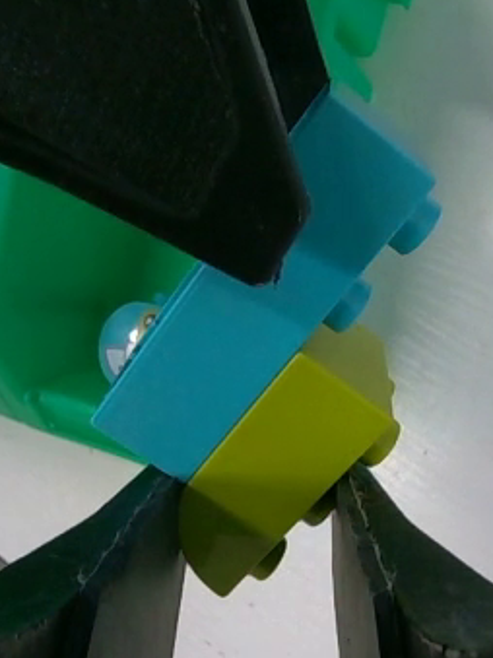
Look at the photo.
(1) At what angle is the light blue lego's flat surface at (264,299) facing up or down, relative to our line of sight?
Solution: Down by 17°
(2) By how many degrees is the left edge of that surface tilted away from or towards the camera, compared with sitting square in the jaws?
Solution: Away from the camera by 2°
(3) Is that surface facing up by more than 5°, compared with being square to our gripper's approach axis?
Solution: Yes
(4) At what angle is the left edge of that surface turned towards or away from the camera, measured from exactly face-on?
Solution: Away from the camera by 5°
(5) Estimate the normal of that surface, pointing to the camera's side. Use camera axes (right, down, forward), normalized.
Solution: (-0.10, 0.33, -0.94)
